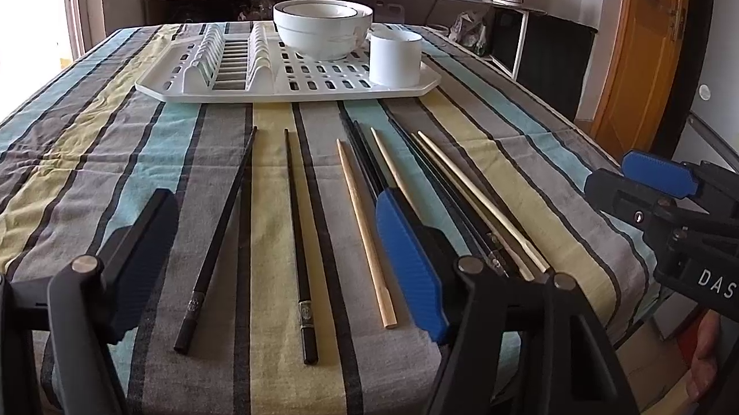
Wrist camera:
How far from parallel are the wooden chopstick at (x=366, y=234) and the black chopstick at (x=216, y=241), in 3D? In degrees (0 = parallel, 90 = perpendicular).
7 degrees
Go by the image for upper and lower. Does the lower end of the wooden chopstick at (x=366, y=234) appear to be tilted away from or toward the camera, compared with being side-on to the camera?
toward the camera
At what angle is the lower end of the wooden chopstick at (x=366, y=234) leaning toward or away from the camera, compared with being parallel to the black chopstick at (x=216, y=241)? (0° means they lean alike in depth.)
away from the camera by 3 degrees
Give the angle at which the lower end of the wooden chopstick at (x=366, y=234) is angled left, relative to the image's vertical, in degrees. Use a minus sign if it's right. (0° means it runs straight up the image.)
-16
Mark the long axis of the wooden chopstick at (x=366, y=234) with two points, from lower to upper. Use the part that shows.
(x=391, y=328) and (x=338, y=139)
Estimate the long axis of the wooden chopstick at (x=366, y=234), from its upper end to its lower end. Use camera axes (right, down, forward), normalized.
[0.22, 0.67, -0.71]
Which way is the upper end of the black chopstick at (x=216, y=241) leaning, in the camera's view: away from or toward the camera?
away from the camera
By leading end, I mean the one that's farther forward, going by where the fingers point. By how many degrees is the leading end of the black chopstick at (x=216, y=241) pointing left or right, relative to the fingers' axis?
right by 7 degrees
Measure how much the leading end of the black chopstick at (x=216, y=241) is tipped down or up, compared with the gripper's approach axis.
up by 9 degrees
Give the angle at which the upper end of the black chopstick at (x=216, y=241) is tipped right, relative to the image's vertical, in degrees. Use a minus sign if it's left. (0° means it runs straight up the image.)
19
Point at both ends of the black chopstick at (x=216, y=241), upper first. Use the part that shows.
(x=256, y=127) and (x=179, y=353)
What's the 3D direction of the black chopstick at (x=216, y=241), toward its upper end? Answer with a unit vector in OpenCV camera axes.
[-0.11, -0.66, 0.75]
